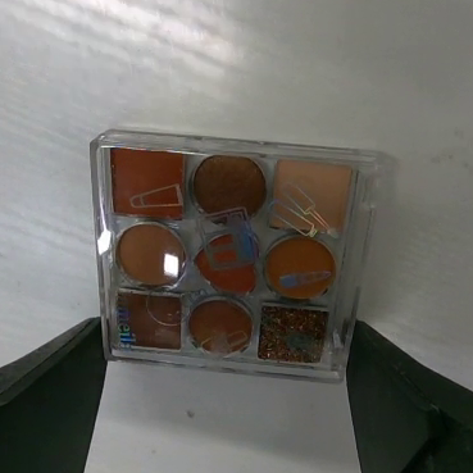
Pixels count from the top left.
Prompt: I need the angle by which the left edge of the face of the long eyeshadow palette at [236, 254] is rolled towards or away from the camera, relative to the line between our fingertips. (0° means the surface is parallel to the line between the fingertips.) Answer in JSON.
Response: {"direction": "away", "degrees": 5}

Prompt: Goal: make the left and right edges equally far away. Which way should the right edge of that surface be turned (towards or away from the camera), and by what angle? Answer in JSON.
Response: {"turn": "away", "degrees": 7}

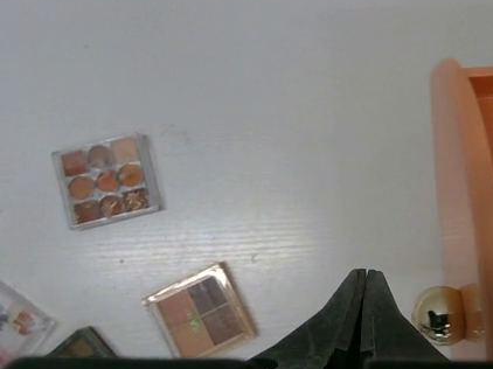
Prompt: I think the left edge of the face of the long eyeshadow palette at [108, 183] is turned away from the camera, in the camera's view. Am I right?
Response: yes

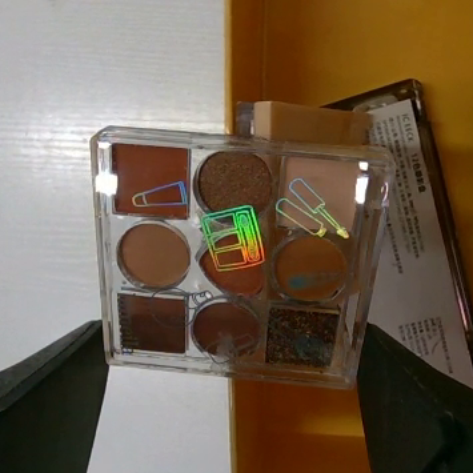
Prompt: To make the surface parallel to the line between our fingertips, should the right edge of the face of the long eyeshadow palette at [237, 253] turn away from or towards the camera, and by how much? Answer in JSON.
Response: {"turn": "away", "degrees": 4}

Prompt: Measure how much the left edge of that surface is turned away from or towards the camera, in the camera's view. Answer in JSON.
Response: {"direction": "away", "degrees": 6}

